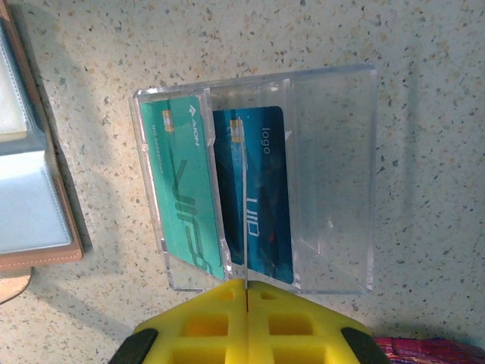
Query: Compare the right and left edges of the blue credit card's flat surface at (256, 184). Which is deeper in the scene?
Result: left
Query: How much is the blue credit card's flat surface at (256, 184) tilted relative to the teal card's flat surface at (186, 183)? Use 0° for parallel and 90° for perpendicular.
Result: 3 degrees
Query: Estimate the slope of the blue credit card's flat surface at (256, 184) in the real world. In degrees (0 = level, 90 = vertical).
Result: 41 degrees
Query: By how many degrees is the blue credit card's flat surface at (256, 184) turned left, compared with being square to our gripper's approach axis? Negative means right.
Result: 40
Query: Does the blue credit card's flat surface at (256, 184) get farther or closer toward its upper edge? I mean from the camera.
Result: closer
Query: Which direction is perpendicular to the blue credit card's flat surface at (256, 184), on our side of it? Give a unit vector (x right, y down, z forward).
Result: (-0.64, 0.26, -0.72)
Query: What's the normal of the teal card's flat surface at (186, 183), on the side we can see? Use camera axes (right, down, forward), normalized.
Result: (-0.68, 0.26, -0.68)
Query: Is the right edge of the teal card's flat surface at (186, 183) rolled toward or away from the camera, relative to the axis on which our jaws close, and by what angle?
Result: 42 degrees toward
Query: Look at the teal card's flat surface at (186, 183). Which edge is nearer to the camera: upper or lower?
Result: upper
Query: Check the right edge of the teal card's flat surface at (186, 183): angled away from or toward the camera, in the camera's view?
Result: toward
